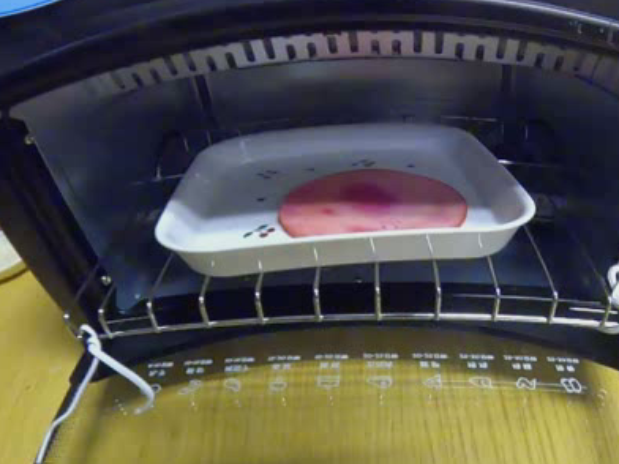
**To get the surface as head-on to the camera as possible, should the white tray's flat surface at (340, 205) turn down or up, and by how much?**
Turn it down by 58°

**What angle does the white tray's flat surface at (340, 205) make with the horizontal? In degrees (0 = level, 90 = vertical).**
1°

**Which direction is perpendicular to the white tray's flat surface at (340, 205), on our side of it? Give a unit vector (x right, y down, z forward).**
[-0.11, -0.82, -0.57]

